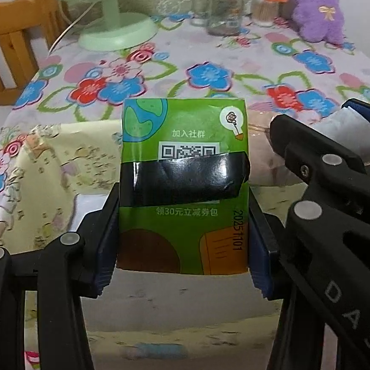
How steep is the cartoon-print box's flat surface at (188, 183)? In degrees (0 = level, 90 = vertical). 30 deg.
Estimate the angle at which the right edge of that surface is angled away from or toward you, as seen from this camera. 0 deg.
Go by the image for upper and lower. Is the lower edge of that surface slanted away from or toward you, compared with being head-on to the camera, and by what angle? Toward by 4 deg.
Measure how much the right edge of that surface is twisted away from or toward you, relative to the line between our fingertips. Toward by 3 deg.
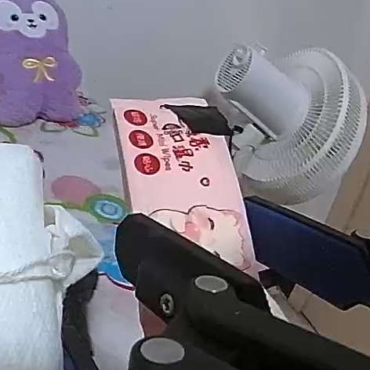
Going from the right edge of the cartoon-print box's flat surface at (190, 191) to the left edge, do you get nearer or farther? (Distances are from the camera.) Nearer.
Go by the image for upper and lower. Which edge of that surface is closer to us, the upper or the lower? Lower.
